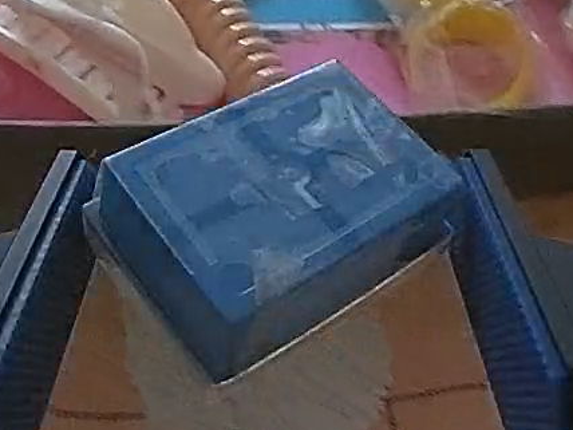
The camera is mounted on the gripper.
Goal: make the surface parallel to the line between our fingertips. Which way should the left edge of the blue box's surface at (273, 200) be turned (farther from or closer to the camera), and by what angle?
Turn it farther from the camera by 7°
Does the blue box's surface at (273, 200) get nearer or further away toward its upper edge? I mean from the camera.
Further away
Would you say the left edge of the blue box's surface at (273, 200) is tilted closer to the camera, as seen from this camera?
Yep
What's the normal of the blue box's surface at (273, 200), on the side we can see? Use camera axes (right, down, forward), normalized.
[0.16, -0.58, -0.80]
